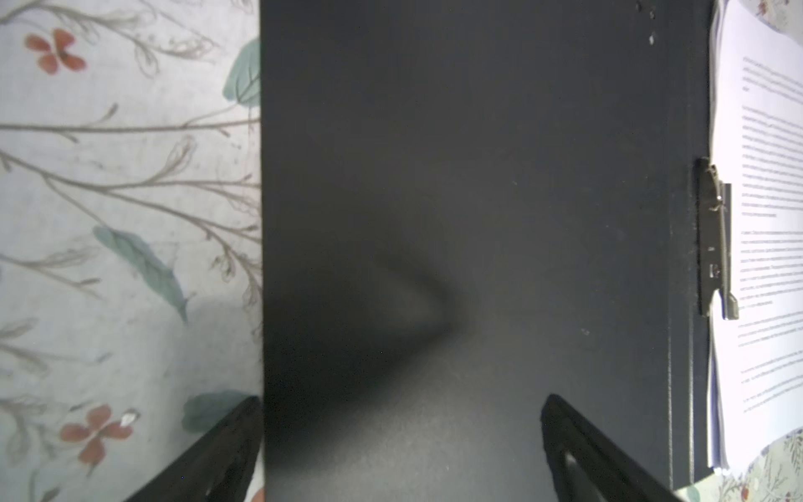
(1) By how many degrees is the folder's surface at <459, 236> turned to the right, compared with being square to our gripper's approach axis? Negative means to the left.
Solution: 22
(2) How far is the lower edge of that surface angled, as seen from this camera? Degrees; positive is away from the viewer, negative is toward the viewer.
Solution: -3
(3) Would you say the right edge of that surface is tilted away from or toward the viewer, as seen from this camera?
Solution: away from the viewer
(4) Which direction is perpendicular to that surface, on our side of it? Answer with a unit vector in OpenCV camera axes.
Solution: x=0.35, y=0.00, z=-0.94
